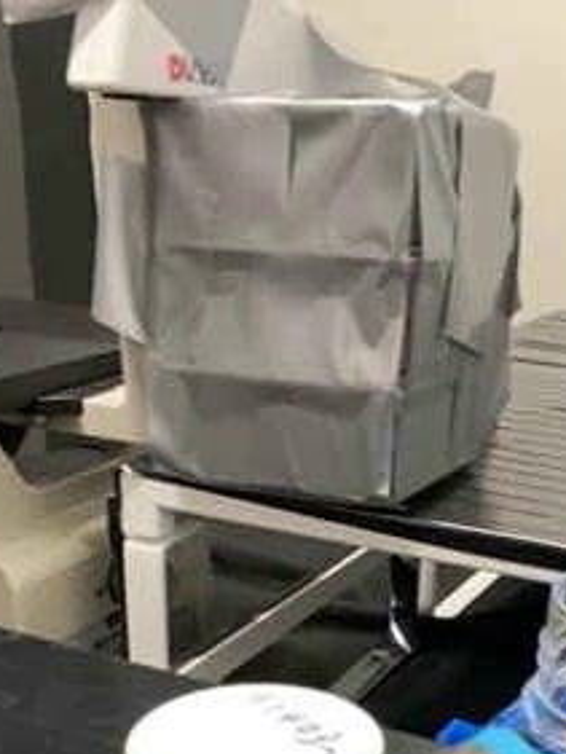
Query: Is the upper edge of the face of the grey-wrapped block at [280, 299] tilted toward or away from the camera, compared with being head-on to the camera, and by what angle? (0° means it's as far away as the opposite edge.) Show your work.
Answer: Normal (right, down, forward): (-0.48, 0.10, -0.87)
Result: 3° toward the camera.
